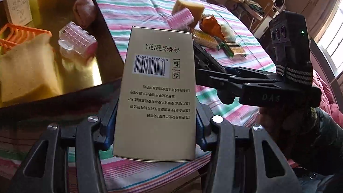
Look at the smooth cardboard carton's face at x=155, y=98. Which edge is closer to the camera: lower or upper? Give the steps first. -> Normal (right, down, forward): (0.18, -0.20, -0.96)
Result: Lower
